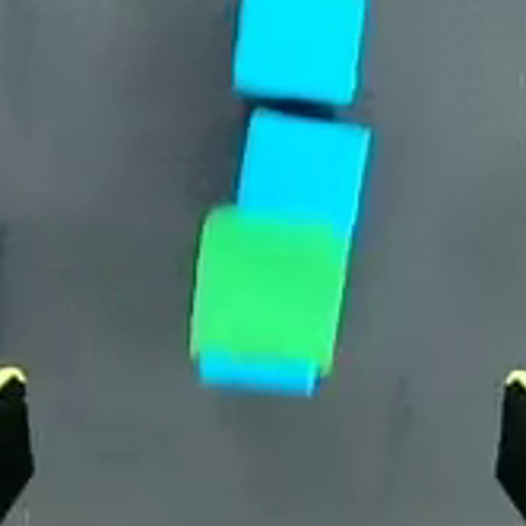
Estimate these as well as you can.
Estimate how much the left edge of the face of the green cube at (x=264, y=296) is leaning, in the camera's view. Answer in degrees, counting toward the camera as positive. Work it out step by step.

Normal (right, down, forward): [0.09, 0.10, -0.99]
Result: 5

